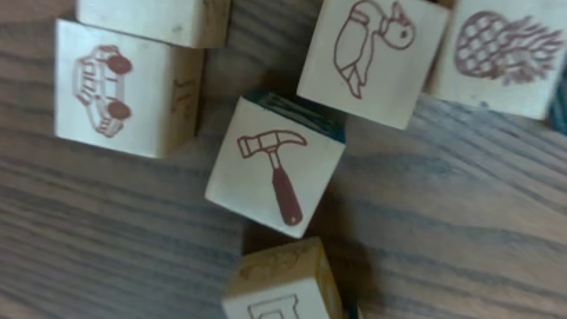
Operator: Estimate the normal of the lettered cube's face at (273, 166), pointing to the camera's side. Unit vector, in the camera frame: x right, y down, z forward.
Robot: (-0.13, 0.24, -0.96)
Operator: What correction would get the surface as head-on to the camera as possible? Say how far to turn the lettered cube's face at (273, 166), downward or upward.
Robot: turn it upward by 15°
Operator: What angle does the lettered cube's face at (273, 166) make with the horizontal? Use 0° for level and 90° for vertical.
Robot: 0°
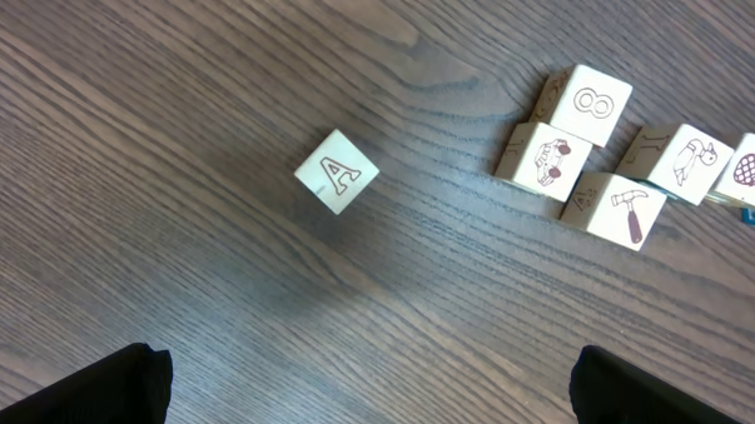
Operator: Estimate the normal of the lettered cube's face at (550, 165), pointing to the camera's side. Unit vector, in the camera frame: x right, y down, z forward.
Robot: (0.04, 0.14, -0.99)
